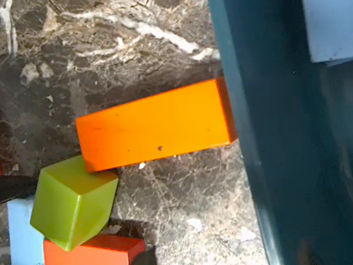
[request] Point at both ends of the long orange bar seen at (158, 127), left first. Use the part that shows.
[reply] (79, 148) and (230, 108)
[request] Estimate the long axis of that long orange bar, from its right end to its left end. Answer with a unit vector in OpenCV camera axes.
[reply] x=-0.82, y=0.18, z=0.54
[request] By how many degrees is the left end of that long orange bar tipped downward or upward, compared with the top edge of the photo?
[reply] 15° downward
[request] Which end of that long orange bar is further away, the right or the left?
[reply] the left end
